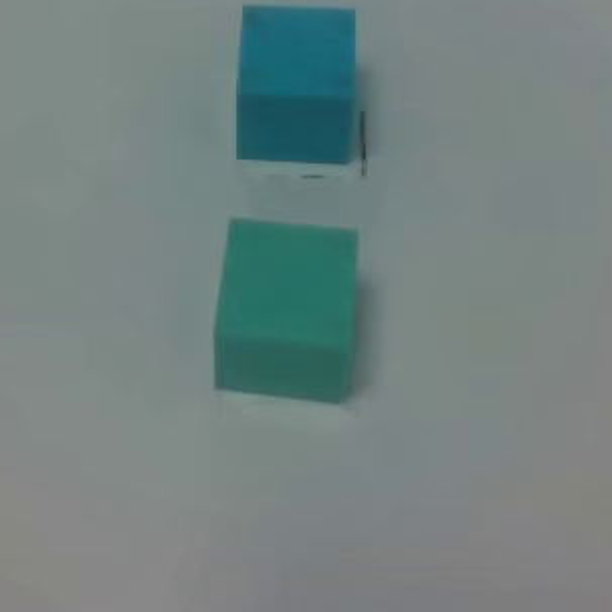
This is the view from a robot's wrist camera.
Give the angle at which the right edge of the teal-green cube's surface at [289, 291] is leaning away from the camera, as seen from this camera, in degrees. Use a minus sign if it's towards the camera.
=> 4
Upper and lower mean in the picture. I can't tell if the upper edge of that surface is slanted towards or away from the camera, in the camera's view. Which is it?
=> away
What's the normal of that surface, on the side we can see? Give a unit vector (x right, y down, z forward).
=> [0.08, -0.43, -0.90]
